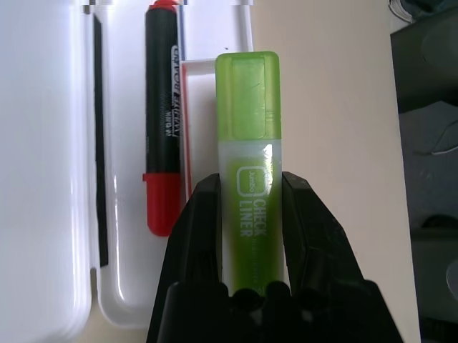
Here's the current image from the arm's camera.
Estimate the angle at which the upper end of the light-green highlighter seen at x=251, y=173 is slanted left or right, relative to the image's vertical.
1 degree left
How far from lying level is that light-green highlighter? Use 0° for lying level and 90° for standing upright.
10 degrees
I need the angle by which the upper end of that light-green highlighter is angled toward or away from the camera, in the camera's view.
6 degrees toward
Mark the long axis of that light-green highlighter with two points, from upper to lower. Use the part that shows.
x=250, y=51 and x=253, y=294
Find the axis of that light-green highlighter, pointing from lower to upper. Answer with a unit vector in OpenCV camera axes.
[-0.02, -1.00, -0.07]
